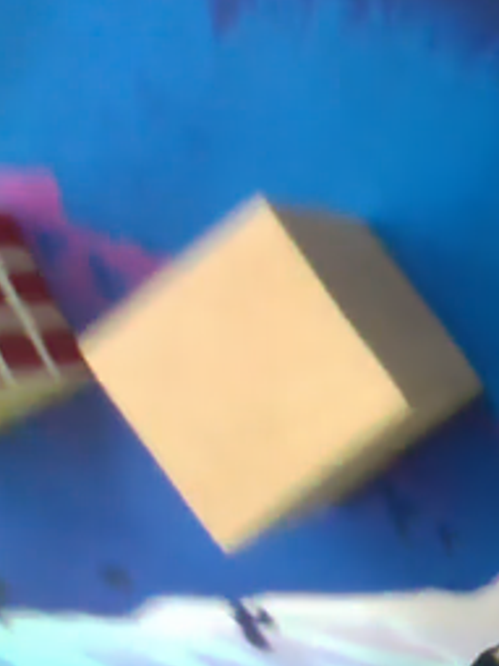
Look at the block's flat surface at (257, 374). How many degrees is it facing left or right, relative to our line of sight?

27° left.

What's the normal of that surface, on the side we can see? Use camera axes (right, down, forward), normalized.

(-0.46, 0.06, -0.89)

